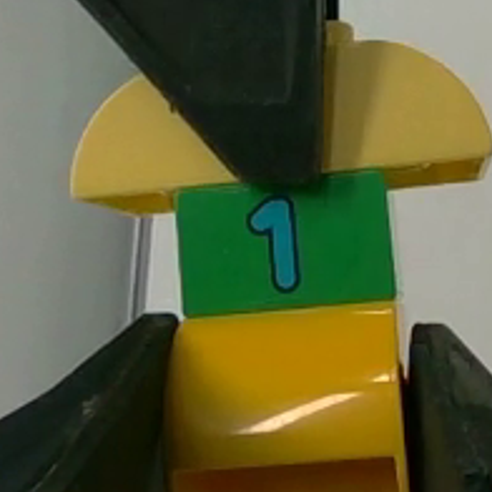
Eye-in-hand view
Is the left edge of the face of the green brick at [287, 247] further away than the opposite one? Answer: Yep.
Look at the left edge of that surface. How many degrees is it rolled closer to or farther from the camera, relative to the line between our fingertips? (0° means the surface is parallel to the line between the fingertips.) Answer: Farther by 6 degrees.
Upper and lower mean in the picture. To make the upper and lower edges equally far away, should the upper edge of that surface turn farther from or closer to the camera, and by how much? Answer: Turn it closer to the camera by 3 degrees.
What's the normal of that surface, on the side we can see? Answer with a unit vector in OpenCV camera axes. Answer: (-0.19, -0.05, -0.98)
